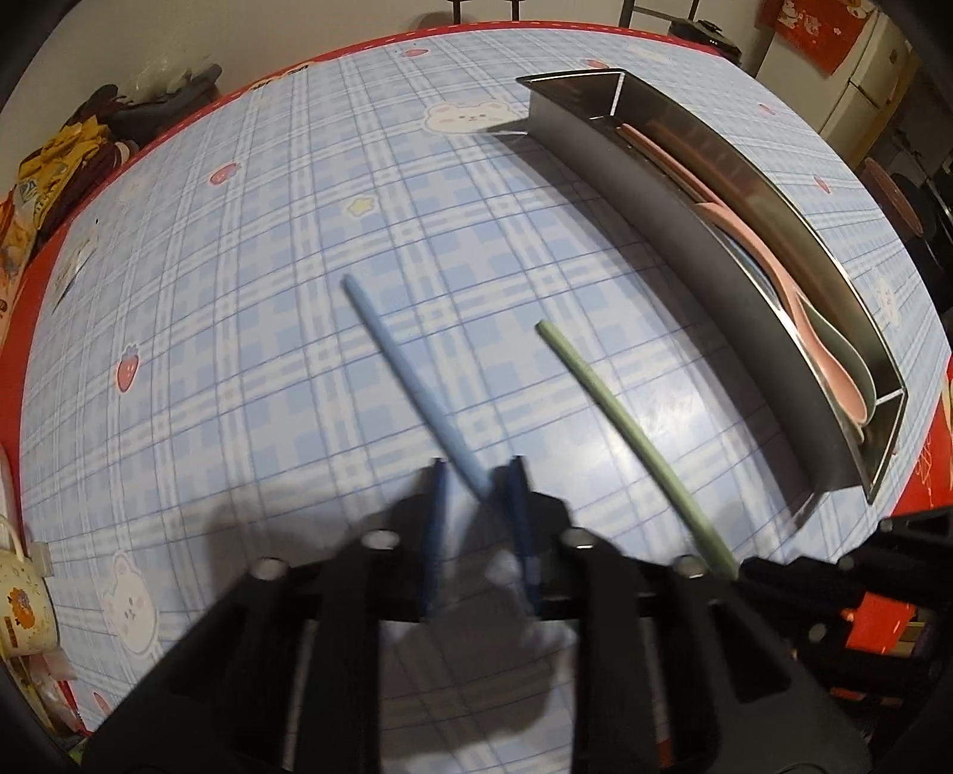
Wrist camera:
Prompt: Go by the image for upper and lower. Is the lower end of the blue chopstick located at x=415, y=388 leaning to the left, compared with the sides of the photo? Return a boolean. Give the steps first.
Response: Ends: lower x=490, y=497; upper x=344, y=276
Result: false

